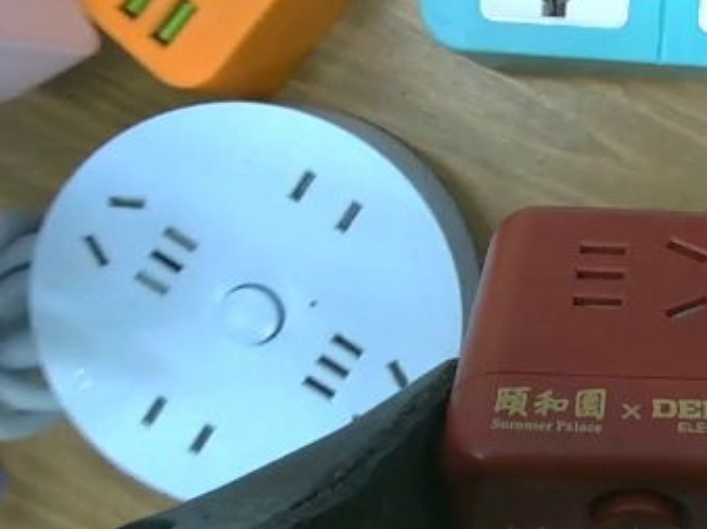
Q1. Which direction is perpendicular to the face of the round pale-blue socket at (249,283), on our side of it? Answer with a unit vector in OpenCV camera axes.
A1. (-0.31, 0.14, -0.94)

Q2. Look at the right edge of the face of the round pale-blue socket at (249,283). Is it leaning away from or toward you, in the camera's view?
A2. Toward me

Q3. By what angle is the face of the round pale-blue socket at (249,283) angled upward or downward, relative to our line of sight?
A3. Downward by 10°

